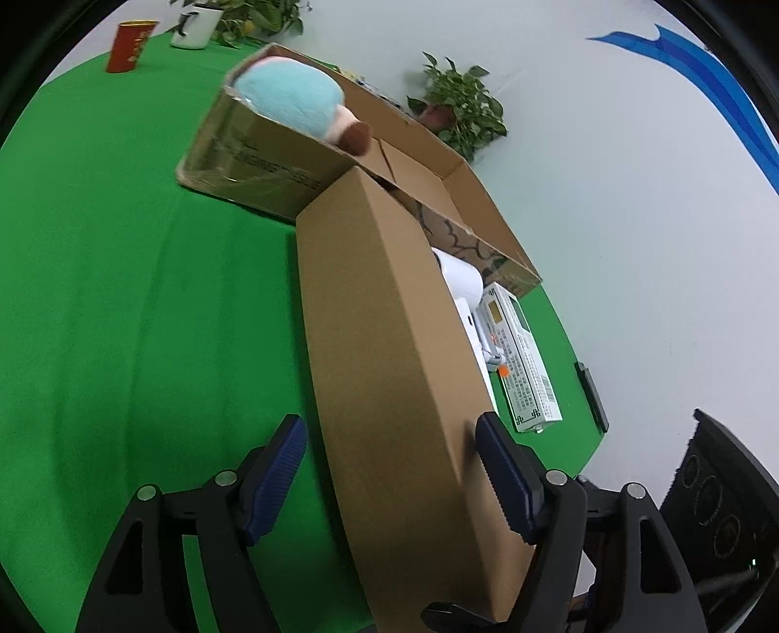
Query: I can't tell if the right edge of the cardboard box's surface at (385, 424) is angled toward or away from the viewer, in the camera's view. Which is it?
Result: toward
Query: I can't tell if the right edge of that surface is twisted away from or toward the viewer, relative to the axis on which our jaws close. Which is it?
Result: toward
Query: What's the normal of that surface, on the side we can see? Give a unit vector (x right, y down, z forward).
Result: (-0.58, -0.29, -0.76)
